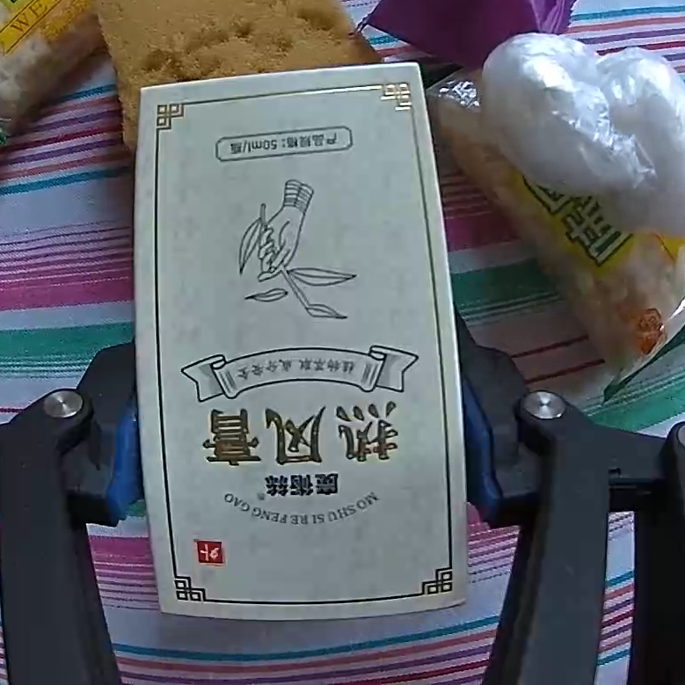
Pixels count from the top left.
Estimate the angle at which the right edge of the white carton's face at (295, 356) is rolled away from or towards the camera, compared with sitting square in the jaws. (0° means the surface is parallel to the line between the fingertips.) Towards by 4°
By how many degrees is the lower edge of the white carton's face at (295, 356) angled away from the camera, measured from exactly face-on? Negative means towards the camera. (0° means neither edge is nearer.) 2
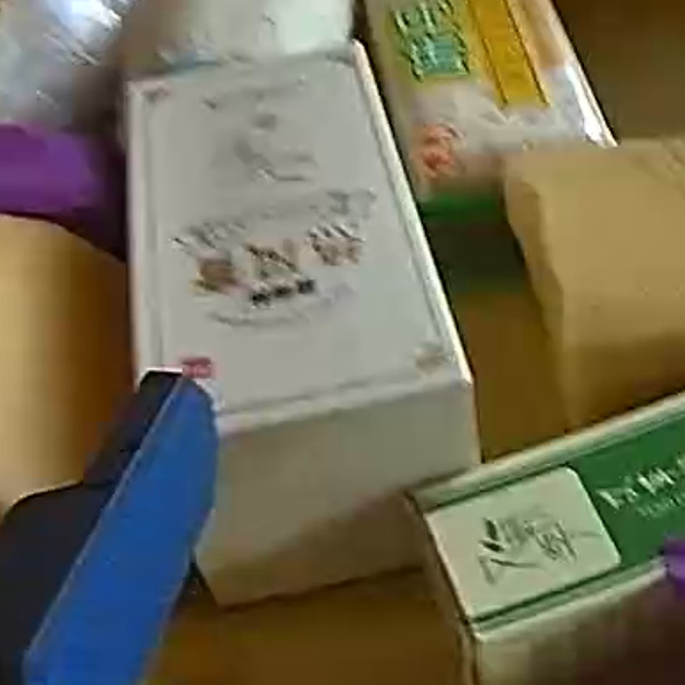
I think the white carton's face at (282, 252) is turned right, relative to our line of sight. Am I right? No
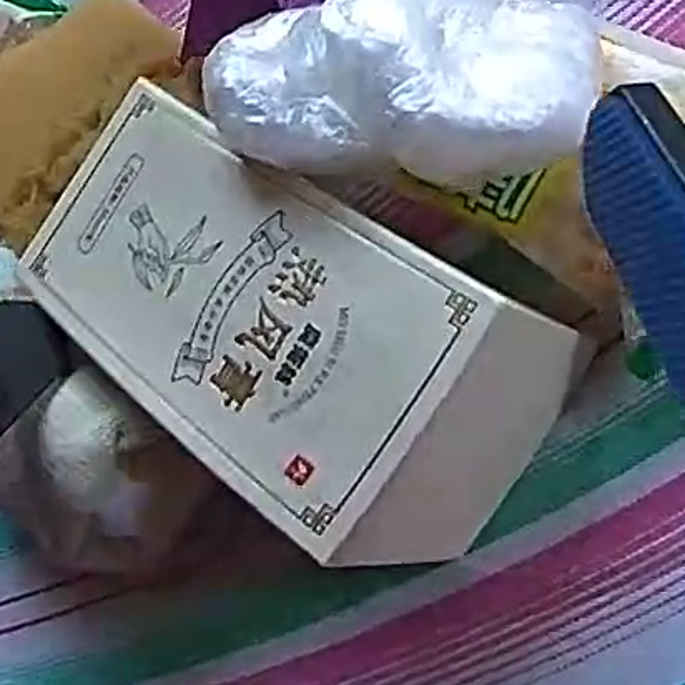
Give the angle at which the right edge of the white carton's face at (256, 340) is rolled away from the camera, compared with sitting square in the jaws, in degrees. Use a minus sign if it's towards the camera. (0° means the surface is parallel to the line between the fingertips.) -36
